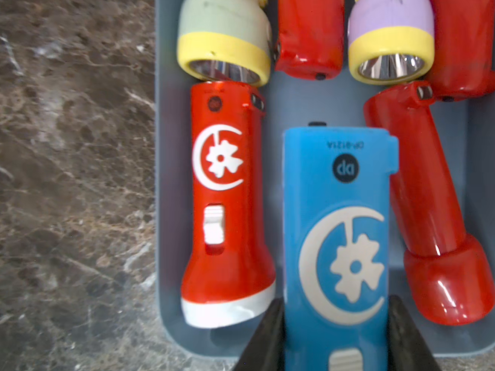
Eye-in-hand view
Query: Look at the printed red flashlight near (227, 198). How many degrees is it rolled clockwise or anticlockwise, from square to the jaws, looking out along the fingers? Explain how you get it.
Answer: Ends: upper (225, 80); lower (229, 324)
Axis, lower to upper (right, down, forward): [-0.03, -1.00, 0.03]
Fingers: [0.30, -0.50, 0.81]
Result: anticlockwise by 4 deg
